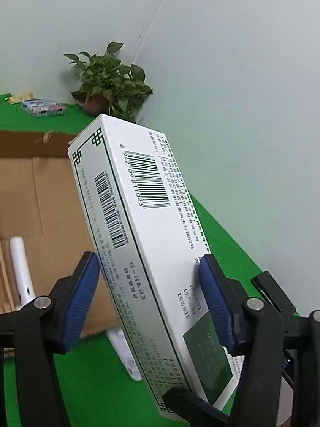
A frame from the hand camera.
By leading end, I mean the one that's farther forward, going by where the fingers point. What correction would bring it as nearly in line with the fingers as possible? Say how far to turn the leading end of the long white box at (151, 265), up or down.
turn it down by 59°
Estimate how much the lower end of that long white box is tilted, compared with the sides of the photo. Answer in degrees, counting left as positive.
-16
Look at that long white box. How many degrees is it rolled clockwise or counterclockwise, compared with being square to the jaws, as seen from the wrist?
counterclockwise by 18°
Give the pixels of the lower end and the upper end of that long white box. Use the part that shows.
(196, 412) and (109, 113)
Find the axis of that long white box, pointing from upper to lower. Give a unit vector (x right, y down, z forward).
(0.29, 0.94, -0.17)
